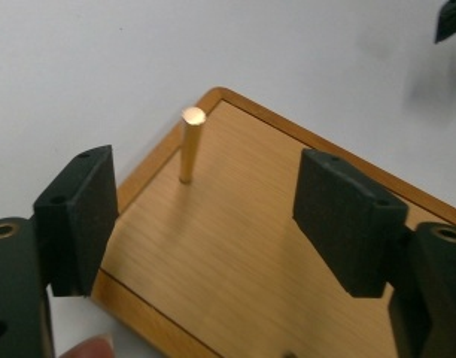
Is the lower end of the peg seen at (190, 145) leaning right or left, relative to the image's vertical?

Left.

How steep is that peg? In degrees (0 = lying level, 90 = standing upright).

84°.

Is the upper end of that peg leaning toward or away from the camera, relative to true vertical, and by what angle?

Away by 6°.

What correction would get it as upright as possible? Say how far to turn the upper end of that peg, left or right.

Turn it right by 2°.

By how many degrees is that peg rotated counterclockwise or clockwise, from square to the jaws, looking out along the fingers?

Clockwise by 7°.

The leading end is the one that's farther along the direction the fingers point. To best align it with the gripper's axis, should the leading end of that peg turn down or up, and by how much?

Turn it up by 56°.

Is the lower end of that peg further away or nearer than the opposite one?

Further away.

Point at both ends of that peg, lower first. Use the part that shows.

(184, 183) and (196, 106)

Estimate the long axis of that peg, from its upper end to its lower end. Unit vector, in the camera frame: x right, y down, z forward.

[-0.20, 0.62, 0.76]

